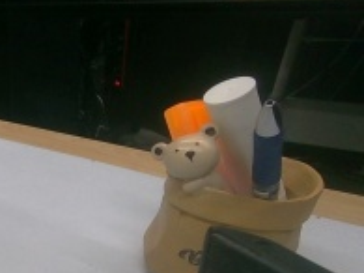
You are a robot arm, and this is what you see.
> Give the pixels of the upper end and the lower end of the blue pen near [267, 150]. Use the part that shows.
[268, 99] and [266, 199]
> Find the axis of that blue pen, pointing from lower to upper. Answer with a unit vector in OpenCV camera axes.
[-0.14, -0.72, -0.68]
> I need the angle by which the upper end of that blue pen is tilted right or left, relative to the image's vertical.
right by 1°
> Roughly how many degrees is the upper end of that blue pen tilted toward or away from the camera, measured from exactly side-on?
toward by 47°
